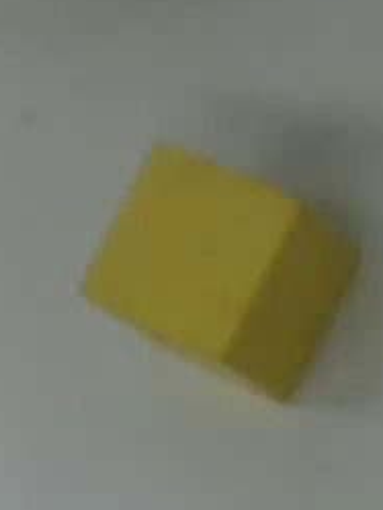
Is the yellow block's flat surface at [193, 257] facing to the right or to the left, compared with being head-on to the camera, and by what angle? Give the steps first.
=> Normal (right, down, forward): (-0.39, -0.31, -0.86)
Result: 24° left
